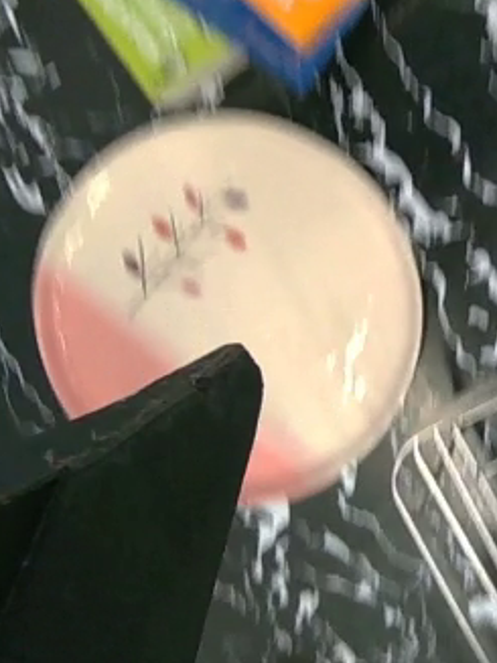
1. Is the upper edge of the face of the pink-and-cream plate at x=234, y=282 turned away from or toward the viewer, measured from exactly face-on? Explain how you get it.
Normal (right, down, forward): x=-0.31, y=0.19, z=-0.93
Result: Toward the viewer
